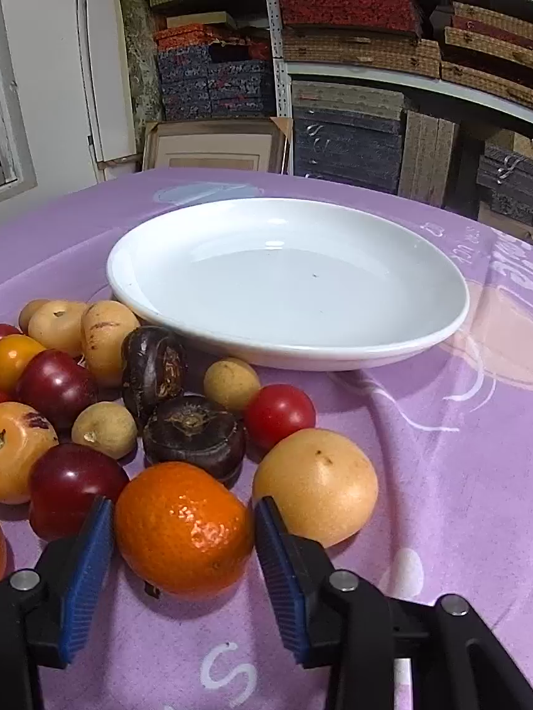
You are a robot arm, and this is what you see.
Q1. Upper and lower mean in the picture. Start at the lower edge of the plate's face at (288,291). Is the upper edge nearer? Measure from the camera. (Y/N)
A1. N

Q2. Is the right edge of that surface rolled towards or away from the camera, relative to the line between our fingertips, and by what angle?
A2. 6° towards

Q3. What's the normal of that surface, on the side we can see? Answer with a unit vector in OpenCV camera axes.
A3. [0.04, -0.79, -0.61]

